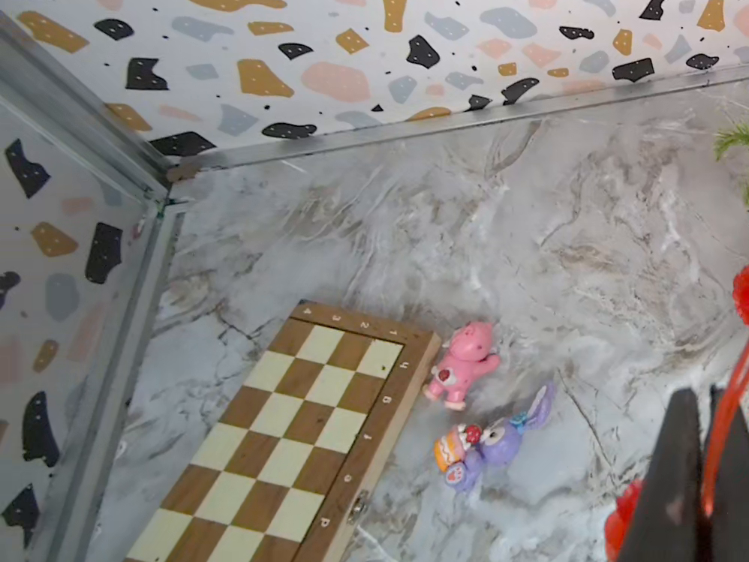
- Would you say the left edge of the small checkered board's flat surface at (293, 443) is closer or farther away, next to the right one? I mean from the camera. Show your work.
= Normal (right, down, forward): (-0.34, -0.43, -0.84)
Result: Farther away
